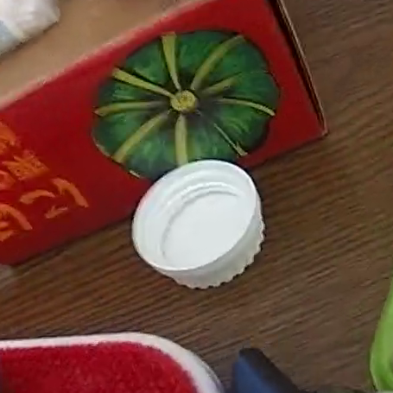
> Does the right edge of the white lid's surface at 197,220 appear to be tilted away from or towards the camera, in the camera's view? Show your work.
Normal (right, down, forward): [-0.38, -0.47, -0.80]
Result: Towards the camera
